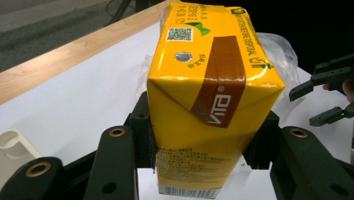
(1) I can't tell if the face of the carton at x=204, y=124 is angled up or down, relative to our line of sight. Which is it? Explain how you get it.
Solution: Normal (right, down, forward): [-0.05, 0.64, -0.77]
Result: Down.
